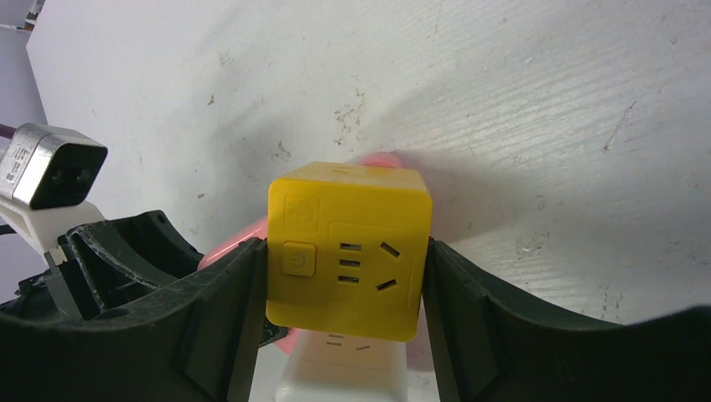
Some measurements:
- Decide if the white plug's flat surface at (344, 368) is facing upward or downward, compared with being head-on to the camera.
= Upward
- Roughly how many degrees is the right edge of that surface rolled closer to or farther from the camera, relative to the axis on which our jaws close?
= Farther from the camera by 4 deg
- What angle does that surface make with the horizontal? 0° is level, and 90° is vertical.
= 86 deg
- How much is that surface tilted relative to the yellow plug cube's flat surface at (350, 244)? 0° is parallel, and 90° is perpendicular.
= 80 deg
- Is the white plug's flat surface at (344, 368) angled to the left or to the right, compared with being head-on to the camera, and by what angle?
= To the right by 5 deg
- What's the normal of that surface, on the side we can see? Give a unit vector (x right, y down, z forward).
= (0.07, -0.94, -0.32)
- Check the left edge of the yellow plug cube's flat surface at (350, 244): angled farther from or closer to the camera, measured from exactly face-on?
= Farther from the camera
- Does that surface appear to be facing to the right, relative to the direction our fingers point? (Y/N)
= N
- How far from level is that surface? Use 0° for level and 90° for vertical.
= 28 deg
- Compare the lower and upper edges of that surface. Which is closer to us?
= The upper edge
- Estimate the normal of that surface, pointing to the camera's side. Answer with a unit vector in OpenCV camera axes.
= (-0.15, 0.14, -0.98)
